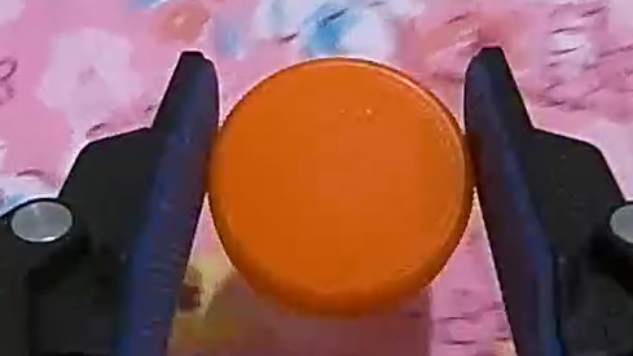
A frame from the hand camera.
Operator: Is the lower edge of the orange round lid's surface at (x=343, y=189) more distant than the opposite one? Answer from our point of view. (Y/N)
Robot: N
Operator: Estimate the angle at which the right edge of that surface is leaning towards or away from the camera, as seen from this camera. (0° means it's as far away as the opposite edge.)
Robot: Towards by 3 deg
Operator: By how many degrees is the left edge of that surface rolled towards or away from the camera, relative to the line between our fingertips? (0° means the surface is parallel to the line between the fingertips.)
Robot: Away by 4 deg
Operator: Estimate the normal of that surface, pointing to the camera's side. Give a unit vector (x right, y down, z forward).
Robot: [-0.08, -0.16, -0.98]
